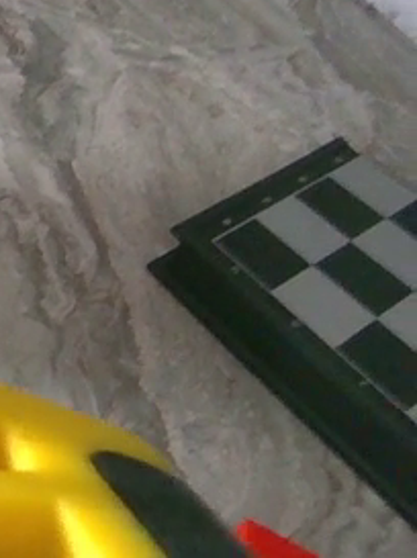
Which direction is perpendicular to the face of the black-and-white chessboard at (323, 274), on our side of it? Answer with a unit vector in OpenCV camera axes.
[0.42, -0.57, -0.70]
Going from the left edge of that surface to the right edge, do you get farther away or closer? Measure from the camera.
Farther away
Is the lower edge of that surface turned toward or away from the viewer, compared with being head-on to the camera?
Toward
